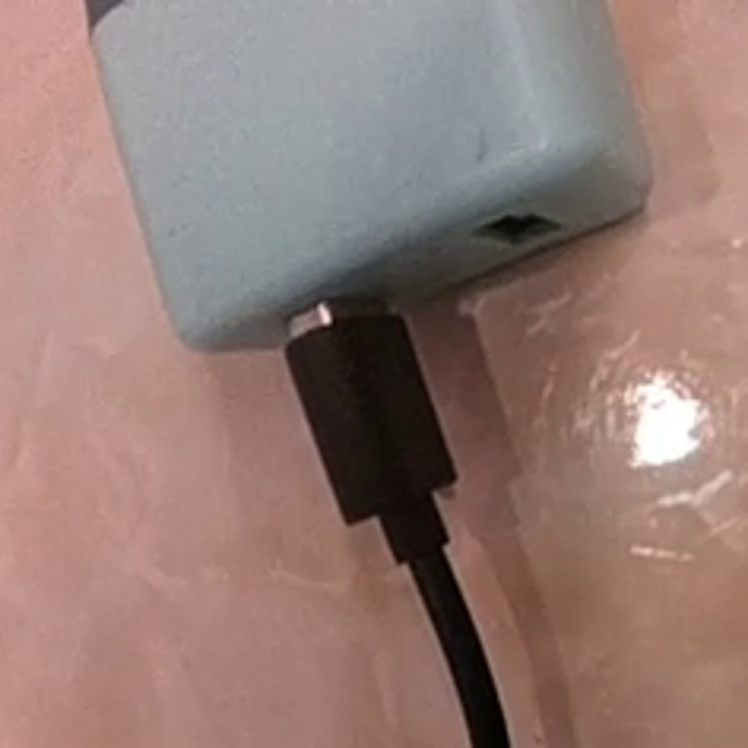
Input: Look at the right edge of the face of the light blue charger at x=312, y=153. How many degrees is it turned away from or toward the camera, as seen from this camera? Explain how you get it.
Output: Normal (right, down, forward): x=-0.42, y=0.09, z=-0.90
Result: 28° toward
